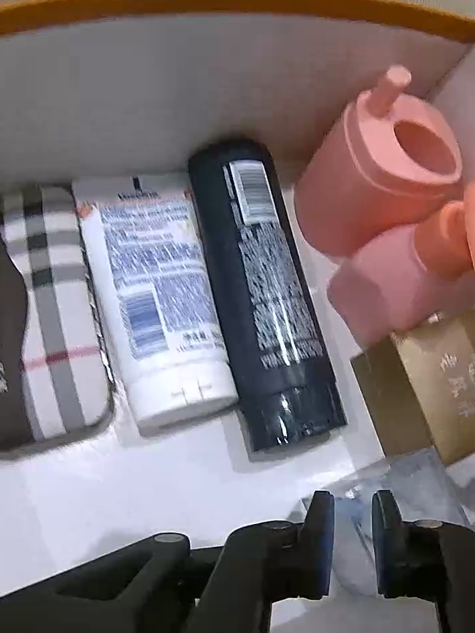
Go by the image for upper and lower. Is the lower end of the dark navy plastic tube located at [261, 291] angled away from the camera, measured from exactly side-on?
nope
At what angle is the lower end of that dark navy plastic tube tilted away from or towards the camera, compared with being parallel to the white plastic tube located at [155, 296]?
11 degrees away
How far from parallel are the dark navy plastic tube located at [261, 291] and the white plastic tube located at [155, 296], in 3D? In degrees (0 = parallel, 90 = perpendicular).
11 degrees
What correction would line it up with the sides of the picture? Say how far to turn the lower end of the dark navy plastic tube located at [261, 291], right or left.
turn it 15 degrees left
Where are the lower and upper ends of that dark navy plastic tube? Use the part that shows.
[305, 443] and [222, 140]
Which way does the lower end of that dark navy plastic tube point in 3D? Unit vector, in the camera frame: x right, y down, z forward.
(0.26, 0.94, -0.24)
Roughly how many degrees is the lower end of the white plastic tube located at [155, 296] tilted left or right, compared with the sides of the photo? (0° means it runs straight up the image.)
13 degrees right
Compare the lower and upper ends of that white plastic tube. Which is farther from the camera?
upper
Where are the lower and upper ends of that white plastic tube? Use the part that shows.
[188, 421] and [130, 169]
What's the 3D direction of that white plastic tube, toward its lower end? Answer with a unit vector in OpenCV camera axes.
(0.28, 0.87, -0.41)
